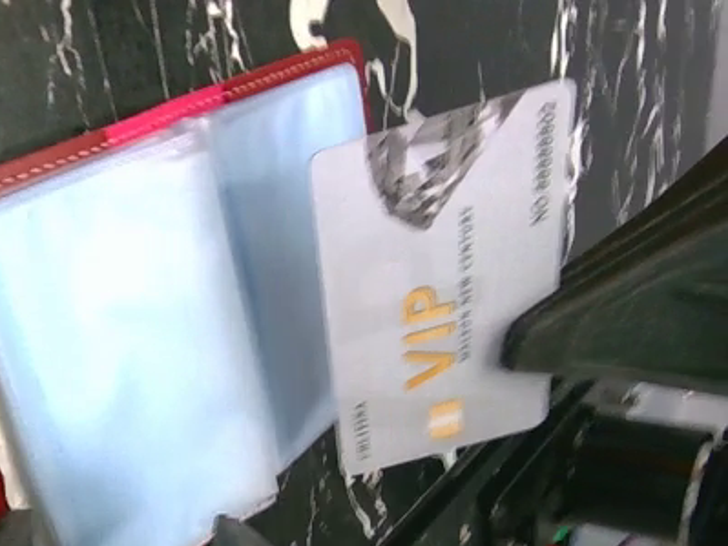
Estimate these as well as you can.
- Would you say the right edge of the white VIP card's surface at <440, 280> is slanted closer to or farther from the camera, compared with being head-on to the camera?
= Farther from the camera
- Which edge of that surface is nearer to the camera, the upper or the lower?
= The upper edge
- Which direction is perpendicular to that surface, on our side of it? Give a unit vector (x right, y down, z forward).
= x=0.32, y=0.36, z=-0.88
